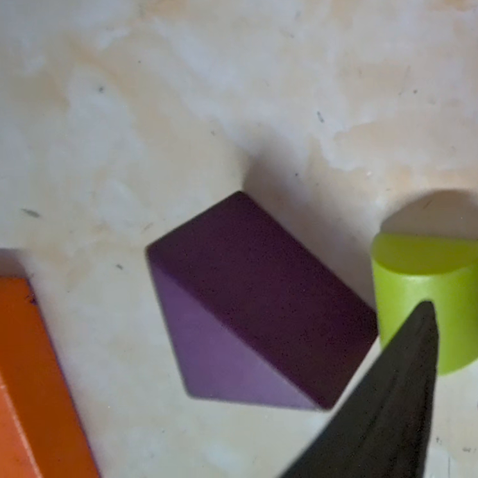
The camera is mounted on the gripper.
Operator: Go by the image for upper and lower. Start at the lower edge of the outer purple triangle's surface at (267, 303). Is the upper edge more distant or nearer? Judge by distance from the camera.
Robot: more distant
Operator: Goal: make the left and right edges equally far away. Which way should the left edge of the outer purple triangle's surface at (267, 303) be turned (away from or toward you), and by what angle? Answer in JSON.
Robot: {"turn": "away", "degrees": 18}
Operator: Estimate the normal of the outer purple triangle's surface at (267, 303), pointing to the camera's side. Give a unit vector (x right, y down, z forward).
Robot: (0.26, -0.48, -0.84)
